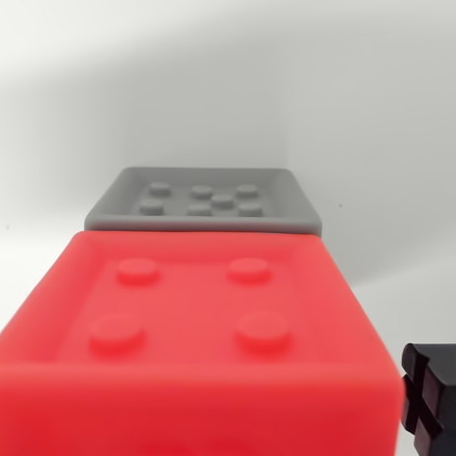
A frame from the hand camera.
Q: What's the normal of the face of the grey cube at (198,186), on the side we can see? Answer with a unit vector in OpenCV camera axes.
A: [0.01, -0.95, -0.32]
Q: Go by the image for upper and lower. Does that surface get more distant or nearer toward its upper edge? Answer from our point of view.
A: more distant
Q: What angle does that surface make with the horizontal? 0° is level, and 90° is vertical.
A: 89°
